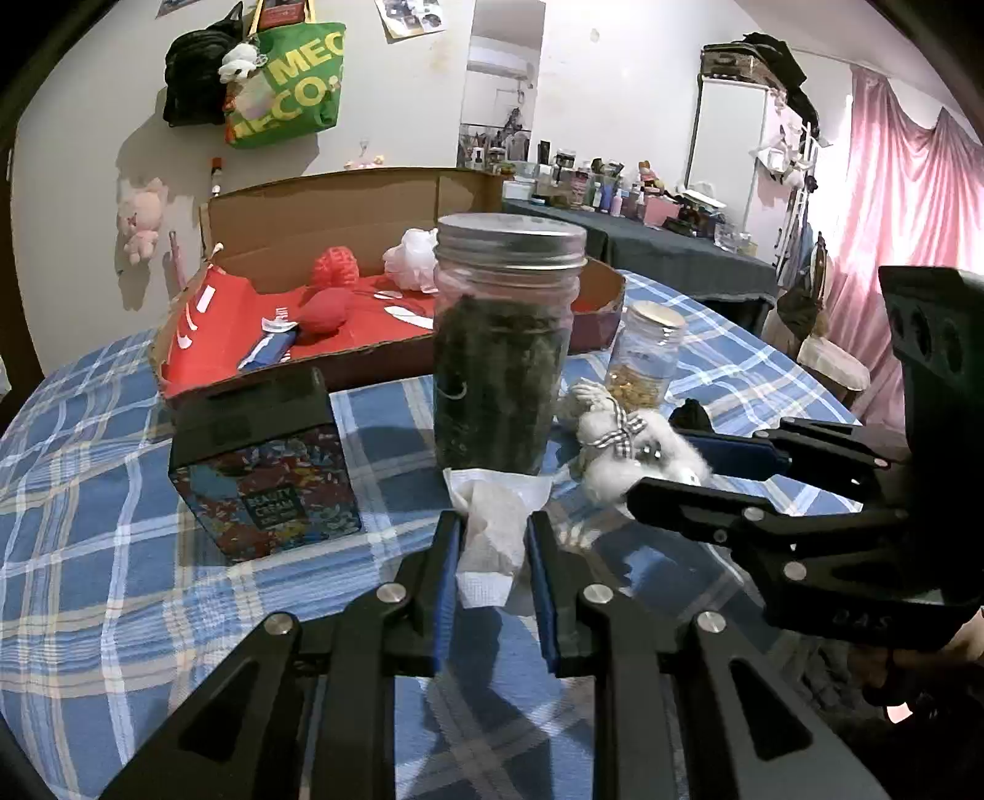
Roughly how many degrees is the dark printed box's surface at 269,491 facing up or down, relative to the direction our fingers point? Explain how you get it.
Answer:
Normal (right, down, forward): [0.49, 0.54, -0.68]
Fingers: [-0.01, -0.19, 0.98]
Result: Down by 27 degrees.
